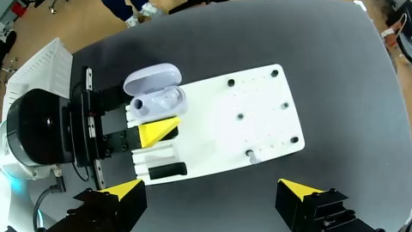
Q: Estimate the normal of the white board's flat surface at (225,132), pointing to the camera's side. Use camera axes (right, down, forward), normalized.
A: [-0.11, -0.18, -0.98]
